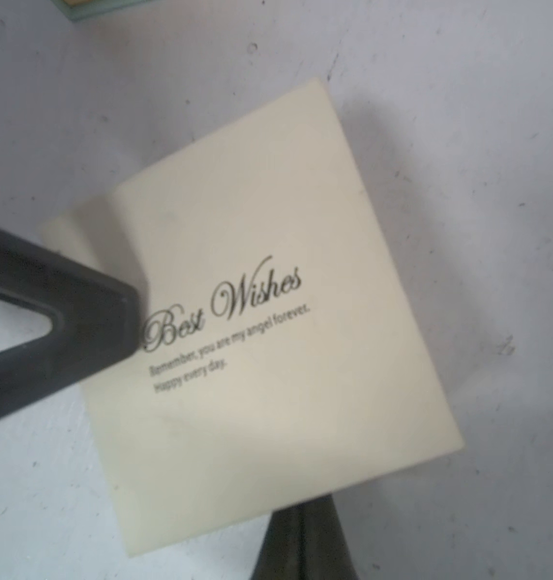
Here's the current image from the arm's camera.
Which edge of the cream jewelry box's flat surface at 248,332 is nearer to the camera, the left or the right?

right

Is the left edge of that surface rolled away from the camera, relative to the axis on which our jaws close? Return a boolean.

true

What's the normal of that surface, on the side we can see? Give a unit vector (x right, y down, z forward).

(-0.18, -0.10, -0.98)

